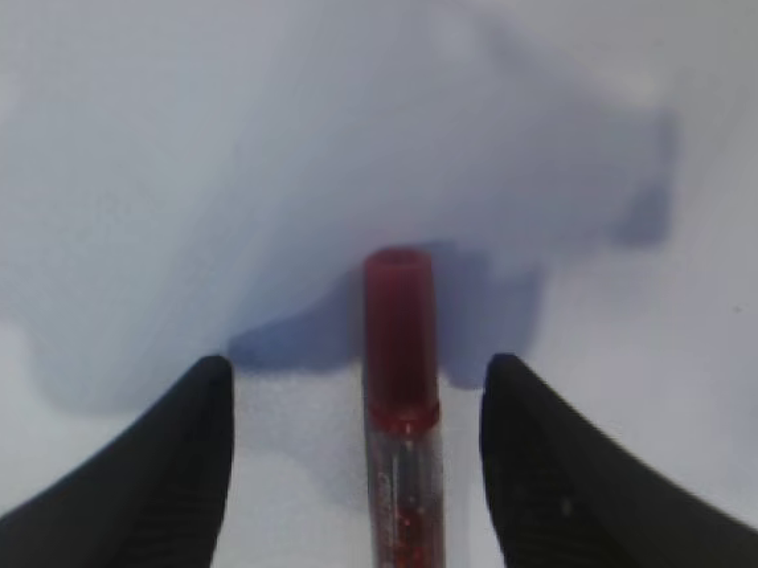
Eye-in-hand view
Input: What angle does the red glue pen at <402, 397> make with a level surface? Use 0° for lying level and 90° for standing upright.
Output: 2°
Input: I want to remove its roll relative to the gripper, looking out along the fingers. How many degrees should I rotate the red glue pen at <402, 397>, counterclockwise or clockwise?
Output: Turn it CW by 3°
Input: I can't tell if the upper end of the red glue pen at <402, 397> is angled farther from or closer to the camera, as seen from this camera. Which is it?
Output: Closer
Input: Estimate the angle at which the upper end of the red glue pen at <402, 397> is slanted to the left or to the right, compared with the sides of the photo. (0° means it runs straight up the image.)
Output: Left by 2°
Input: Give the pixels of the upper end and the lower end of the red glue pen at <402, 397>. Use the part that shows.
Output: <398, 249> and <408, 567>
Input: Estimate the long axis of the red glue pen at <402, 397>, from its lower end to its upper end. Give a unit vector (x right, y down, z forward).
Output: [-0.03, -0.95, -0.30]
